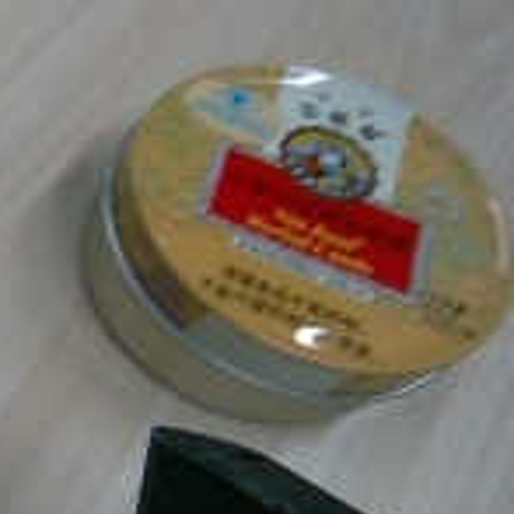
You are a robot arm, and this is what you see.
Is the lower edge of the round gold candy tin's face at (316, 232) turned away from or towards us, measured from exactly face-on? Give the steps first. Normal (right, down, forward): [0.51, -0.55, -0.66]
Result: towards
